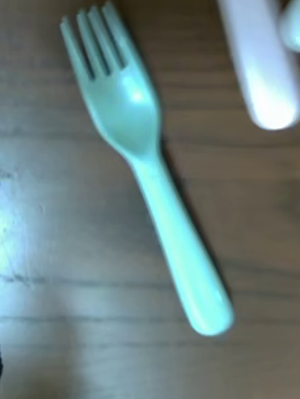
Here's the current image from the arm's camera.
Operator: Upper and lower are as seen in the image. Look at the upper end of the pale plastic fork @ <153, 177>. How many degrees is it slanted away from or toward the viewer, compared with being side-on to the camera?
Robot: toward by 25°
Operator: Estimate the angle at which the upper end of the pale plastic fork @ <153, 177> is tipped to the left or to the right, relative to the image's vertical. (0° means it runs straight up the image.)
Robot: left by 22°
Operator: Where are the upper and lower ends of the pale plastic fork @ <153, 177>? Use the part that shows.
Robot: <84, 9> and <218, 334>
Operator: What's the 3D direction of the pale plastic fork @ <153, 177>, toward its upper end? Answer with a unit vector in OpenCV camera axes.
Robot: (-0.36, -0.84, -0.40)
